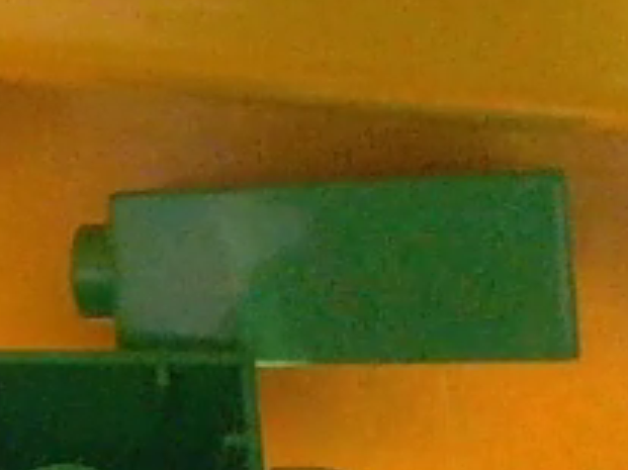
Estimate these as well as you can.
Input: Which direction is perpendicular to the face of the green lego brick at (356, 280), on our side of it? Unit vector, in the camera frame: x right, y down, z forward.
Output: (-0.04, 0.09, -1.00)
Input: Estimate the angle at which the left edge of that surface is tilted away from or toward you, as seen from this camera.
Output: 0 degrees.
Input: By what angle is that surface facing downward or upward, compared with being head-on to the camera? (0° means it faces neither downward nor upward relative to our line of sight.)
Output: Downward by 7 degrees.
